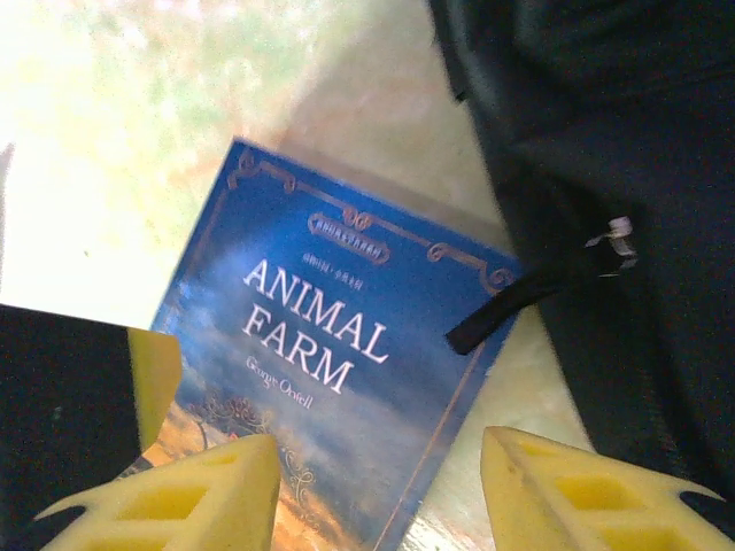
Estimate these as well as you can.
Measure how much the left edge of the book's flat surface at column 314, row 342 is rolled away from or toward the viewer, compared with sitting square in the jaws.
20 degrees away from the viewer.

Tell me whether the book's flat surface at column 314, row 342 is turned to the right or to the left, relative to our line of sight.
To the left.

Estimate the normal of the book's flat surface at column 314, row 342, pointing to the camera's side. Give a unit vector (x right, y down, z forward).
[-0.36, -0.10, -0.93]

